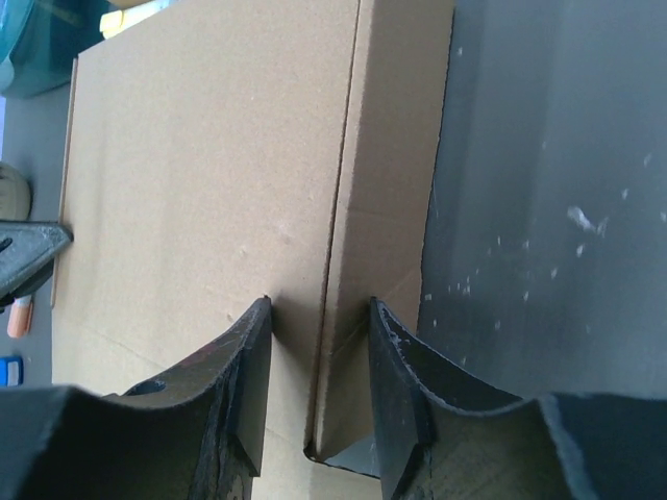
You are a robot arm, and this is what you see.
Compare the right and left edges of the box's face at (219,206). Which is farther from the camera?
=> Left.
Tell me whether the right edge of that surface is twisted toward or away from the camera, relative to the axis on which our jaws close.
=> Toward.
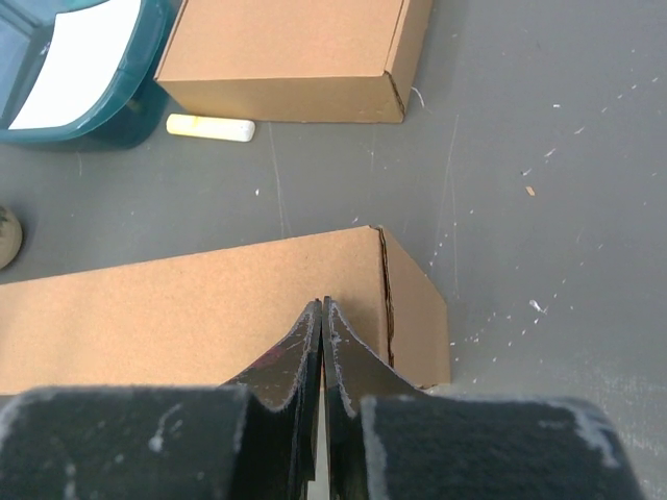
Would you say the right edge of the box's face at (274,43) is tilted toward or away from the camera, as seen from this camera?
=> Toward.
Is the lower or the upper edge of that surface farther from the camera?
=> Upper.
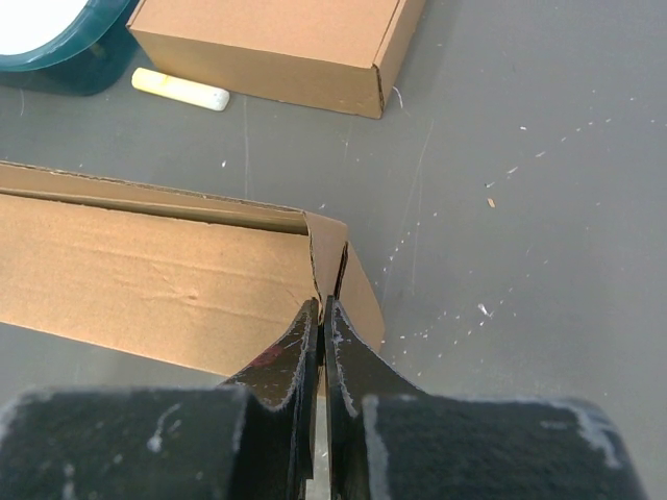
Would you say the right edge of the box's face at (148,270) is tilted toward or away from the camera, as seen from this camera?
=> Toward.
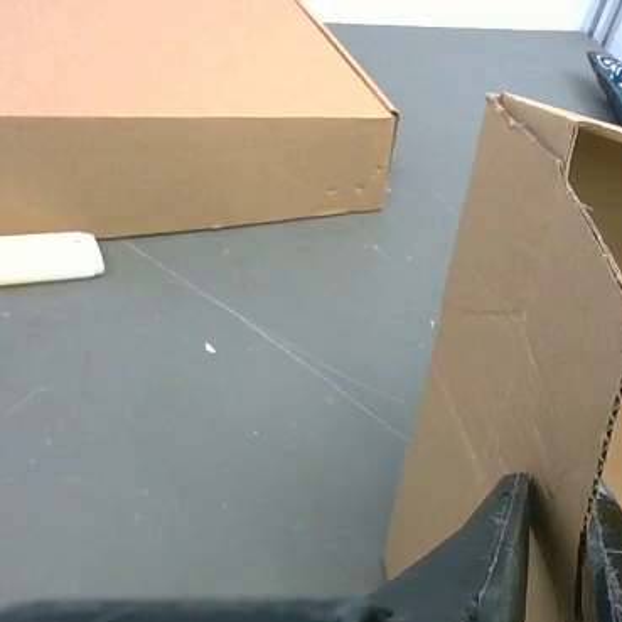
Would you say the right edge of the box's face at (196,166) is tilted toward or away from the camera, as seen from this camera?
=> Away.
